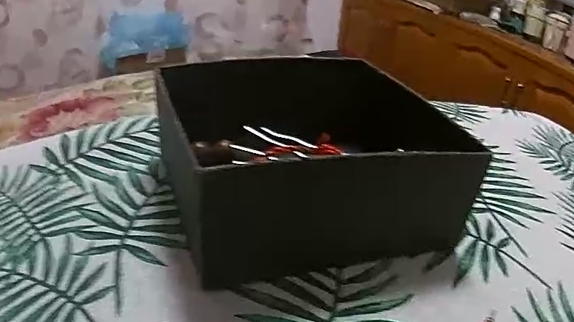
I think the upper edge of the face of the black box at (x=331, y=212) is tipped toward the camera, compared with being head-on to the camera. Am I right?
Yes.

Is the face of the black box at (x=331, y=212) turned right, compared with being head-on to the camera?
Yes.

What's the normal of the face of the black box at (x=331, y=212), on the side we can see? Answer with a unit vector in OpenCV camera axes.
(0.34, 0.49, -0.81)

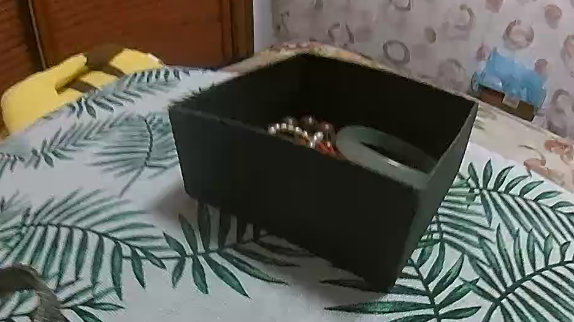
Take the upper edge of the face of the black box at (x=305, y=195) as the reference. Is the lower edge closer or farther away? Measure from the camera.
Farther away.

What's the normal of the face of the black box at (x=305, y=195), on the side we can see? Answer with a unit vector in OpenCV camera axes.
(-0.56, 0.43, -0.71)

